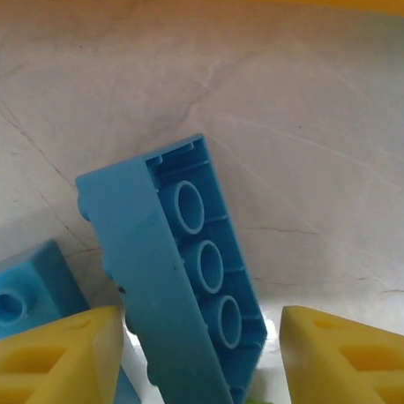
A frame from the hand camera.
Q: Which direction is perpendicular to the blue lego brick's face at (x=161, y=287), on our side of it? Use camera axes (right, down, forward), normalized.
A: (-0.20, 0.20, -0.96)
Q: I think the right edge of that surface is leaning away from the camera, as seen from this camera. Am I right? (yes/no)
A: no
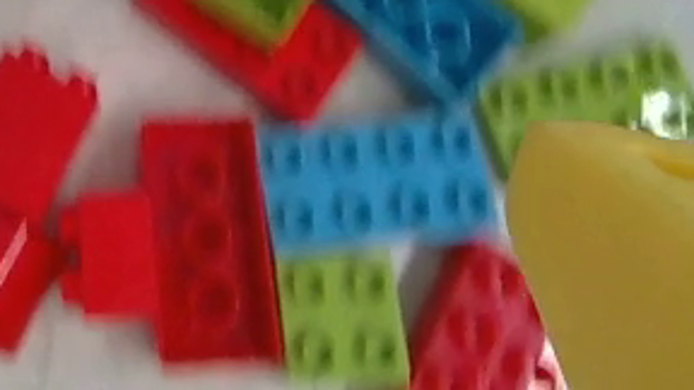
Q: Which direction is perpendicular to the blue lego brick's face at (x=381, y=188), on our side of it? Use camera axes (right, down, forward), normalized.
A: (0.26, -0.13, -0.96)
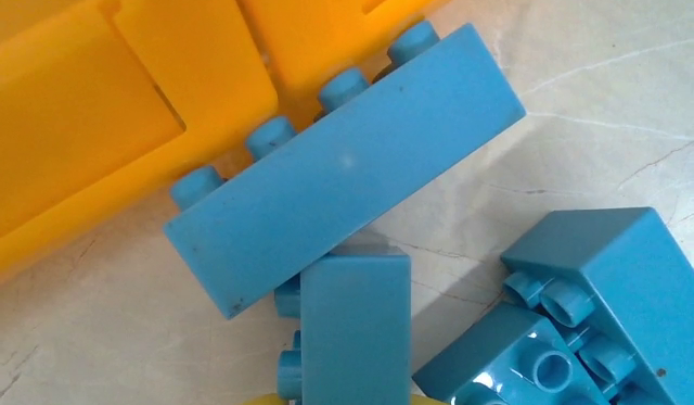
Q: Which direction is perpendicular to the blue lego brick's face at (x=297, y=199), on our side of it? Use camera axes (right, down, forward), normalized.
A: (0.16, -0.06, -0.99)
